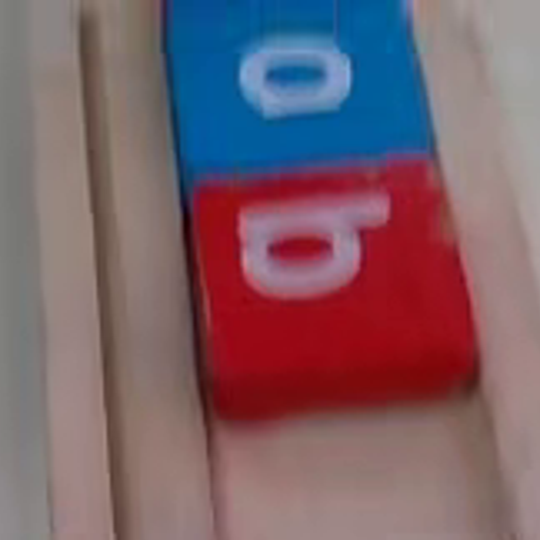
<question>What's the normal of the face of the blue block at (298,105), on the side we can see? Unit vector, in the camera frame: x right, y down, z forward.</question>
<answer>(0.04, -0.70, -0.71)</answer>
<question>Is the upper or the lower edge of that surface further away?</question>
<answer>the upper edge</answer>
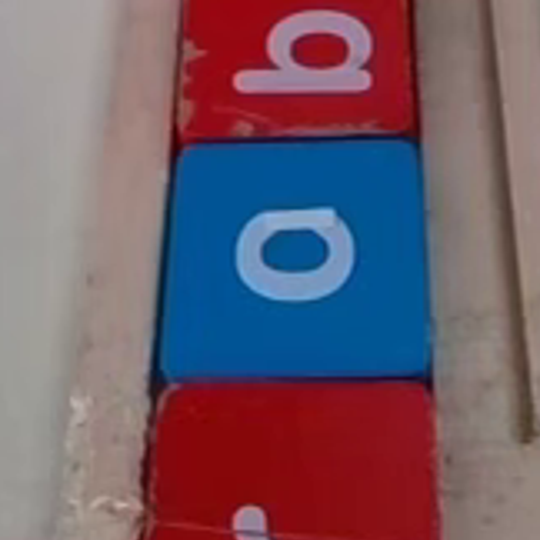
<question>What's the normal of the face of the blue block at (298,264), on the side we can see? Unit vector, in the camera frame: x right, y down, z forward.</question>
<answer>(-0.06, -0.44, -0.90)</answer>
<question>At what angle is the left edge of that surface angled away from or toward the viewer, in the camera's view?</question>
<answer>away from the viewer by 3°</answer>
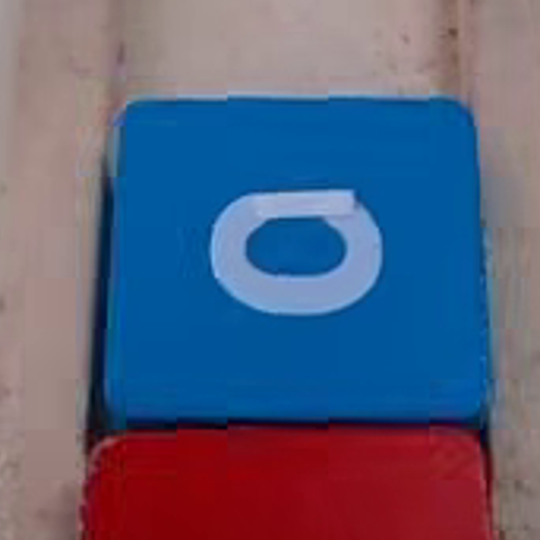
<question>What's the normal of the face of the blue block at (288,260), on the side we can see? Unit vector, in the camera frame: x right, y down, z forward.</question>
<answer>(-0.19, -0.53, -0.83)</answer>
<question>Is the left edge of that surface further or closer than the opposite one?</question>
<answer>further</answer>
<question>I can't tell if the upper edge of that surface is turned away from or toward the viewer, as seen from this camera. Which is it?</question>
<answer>away from the viewer</answer>
